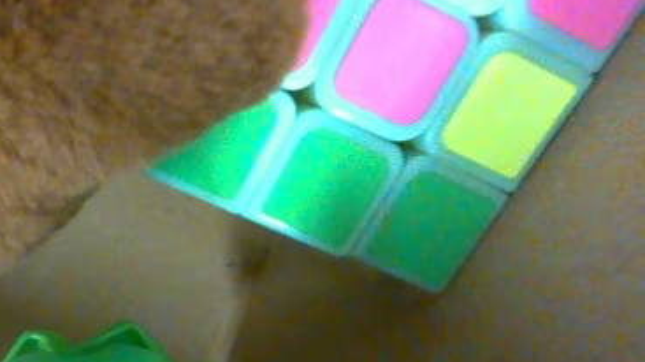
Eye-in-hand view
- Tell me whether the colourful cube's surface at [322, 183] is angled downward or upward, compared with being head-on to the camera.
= Down
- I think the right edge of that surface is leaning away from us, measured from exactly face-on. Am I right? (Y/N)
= Y
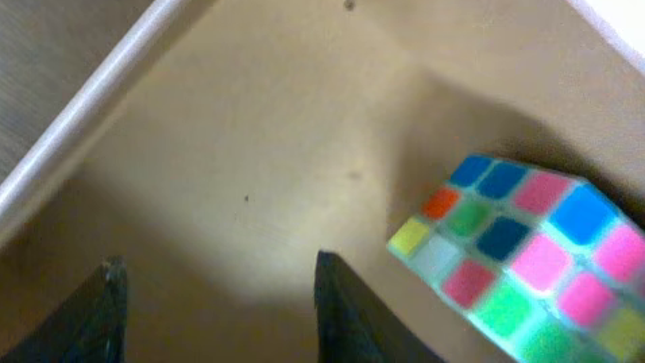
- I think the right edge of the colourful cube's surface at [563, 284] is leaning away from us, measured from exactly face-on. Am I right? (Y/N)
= Y
